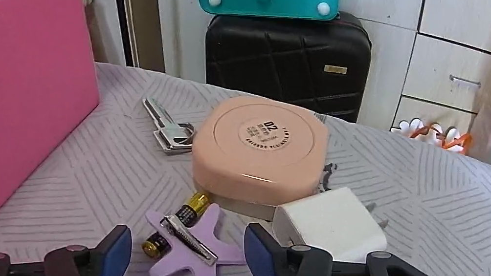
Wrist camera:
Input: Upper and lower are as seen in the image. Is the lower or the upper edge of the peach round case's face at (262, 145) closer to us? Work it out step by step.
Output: Normal (right, down, forward): (0.06, -0.75, -0.66)
Result: Lower
